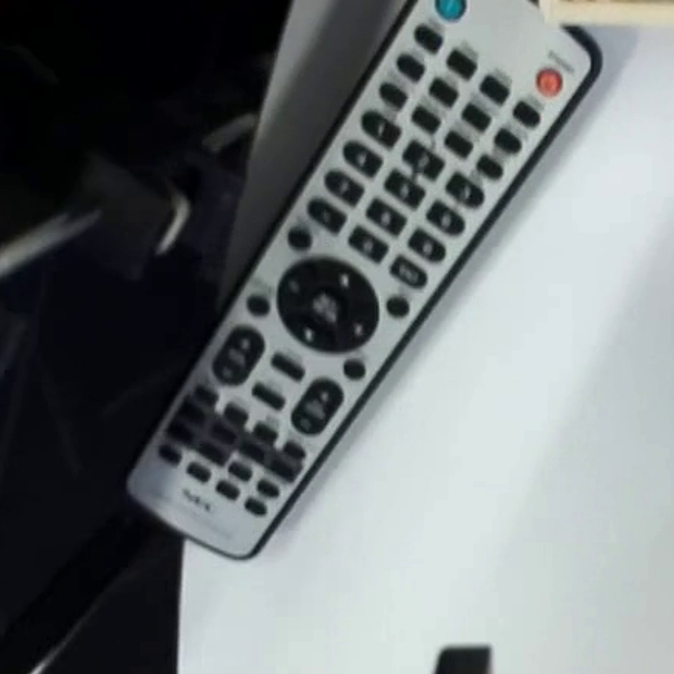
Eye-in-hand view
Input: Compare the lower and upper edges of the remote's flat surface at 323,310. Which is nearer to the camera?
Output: the upper edge
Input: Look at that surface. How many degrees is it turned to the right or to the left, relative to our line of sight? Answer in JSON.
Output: {"direction": "left", "degrees": 19}
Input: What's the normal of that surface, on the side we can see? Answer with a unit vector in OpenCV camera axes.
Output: [-0.30, 0.25, -0.92]
